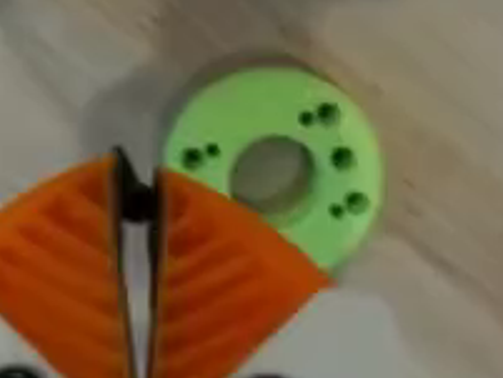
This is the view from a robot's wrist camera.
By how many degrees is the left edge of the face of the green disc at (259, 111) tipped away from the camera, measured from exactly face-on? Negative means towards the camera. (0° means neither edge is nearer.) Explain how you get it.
Normal (right, down, forward): [0.12, 0.26, -0.96]
Result: -8
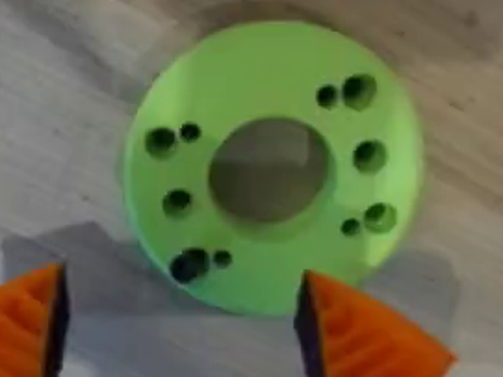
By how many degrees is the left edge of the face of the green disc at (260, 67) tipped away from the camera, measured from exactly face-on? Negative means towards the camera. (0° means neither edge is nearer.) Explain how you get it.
Normal (right, down, forward): [0.08, 0.26, -0.96]
Result: -5
